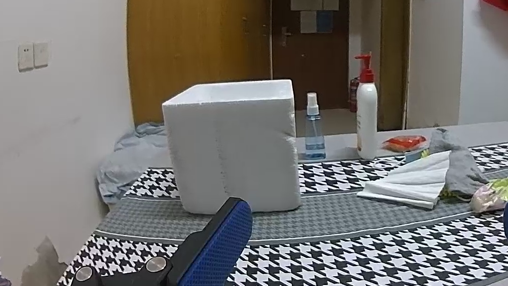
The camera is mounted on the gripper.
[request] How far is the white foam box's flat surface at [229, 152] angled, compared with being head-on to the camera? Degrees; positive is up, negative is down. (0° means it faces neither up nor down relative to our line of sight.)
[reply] -21
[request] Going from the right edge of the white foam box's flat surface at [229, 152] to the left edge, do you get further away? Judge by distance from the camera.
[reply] Yes
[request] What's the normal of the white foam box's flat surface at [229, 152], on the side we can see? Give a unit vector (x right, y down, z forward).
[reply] [-0.08, 0.33, -0.94]
